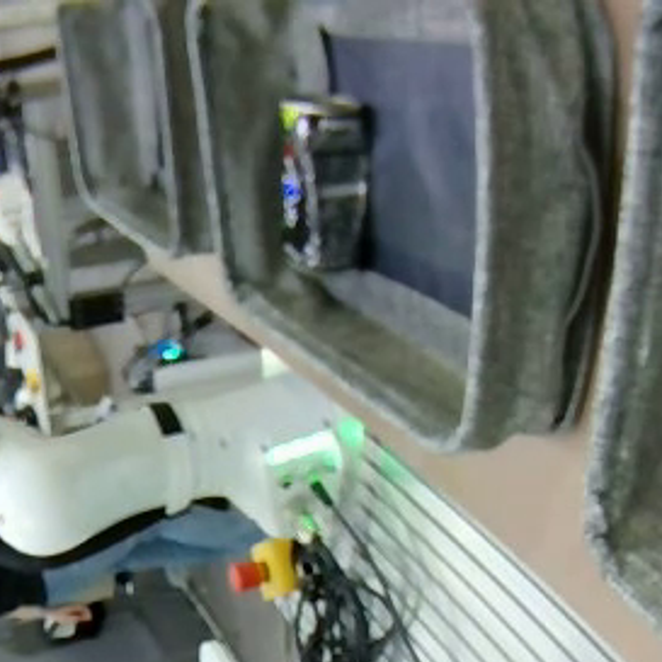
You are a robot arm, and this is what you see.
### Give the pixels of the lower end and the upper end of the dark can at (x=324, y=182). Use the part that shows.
(x=323, y=270) and (x=324, y=95)

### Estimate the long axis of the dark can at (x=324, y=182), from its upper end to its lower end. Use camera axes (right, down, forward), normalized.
(-0.05, 0.90, 0.43)

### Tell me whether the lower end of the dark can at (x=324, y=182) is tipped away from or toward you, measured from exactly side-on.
away

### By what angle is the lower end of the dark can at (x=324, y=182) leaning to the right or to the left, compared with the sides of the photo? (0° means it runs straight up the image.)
0 degrees

